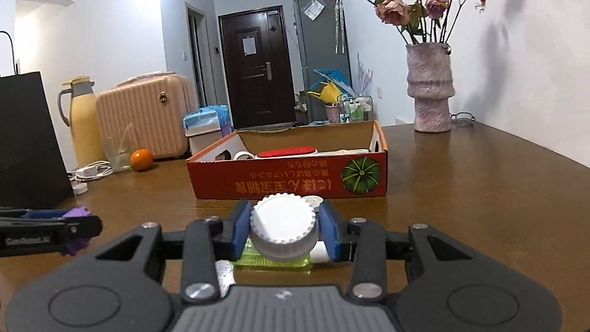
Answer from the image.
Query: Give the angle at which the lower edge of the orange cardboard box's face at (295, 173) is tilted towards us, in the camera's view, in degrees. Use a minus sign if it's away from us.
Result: -25
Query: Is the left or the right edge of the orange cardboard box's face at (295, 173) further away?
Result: Left.
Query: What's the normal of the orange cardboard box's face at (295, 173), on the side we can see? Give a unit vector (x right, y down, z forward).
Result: (-0.18, 0.40, -0.90)
